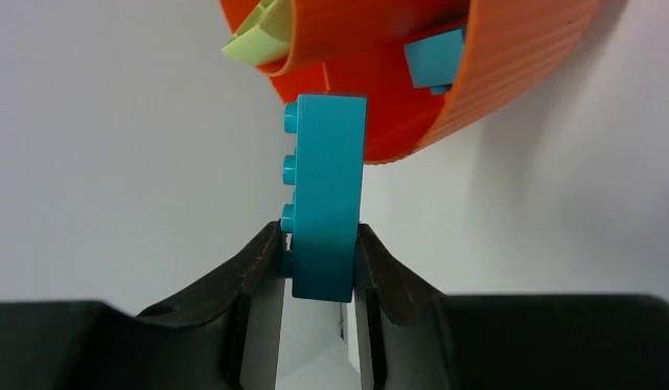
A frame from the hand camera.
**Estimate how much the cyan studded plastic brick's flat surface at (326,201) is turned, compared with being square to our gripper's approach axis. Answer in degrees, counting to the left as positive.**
1

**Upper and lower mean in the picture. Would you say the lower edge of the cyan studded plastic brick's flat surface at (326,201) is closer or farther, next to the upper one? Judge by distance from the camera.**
Farther

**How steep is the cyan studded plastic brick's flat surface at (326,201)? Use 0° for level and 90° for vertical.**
59°

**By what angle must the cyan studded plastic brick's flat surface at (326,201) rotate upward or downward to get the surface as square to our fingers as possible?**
Turn it down by 38°

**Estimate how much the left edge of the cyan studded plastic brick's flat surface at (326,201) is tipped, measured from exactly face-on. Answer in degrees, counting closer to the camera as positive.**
-2

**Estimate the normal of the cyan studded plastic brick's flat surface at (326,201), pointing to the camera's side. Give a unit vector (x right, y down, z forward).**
(-0.02, 0.24, -0.97)

